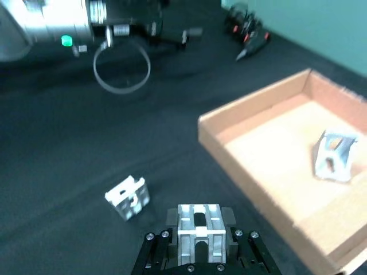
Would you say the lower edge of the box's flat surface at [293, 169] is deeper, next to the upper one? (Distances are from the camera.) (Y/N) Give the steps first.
Normal (right, down, forward): x=-0.03, y=-0.66, z=-0.75
Result: N
